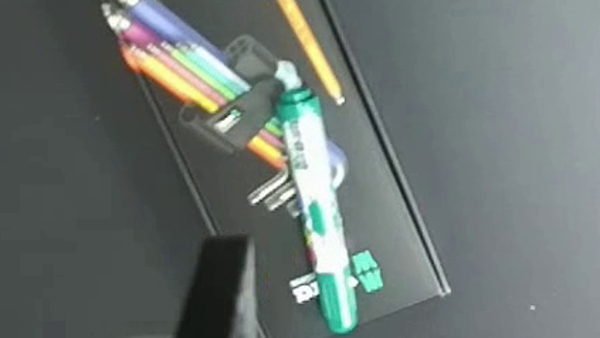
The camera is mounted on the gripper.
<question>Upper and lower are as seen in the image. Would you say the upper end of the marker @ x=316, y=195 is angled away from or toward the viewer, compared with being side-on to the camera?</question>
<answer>toward the viewer</answer>
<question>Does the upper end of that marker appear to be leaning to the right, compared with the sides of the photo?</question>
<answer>no</answer>
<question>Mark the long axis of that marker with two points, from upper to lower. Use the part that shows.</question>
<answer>x=288, y=59 and x=345, y=332</answer>
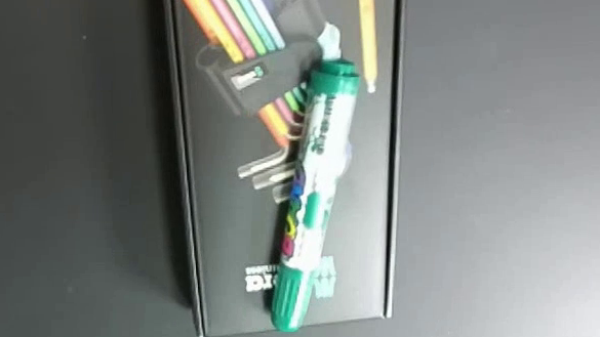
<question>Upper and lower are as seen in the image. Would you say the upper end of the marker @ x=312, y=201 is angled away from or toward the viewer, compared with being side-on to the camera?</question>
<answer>toward the viewer</answer>
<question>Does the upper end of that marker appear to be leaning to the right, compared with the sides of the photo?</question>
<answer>yes</answer>
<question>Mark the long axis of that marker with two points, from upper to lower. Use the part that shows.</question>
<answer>x=343, y=59 and x=284, y=331</answer>
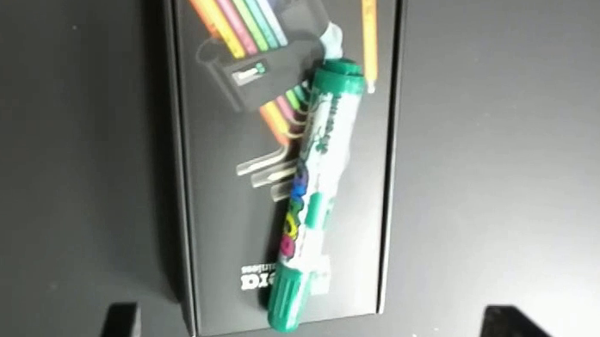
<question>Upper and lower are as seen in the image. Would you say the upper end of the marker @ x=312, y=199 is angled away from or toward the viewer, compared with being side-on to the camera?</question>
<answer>toward the viewer</answer>
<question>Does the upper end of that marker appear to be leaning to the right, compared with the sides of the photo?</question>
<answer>yes</answer>
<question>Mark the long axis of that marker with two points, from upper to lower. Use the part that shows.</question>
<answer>x=345, y=59 and x=281, y=331</answer>
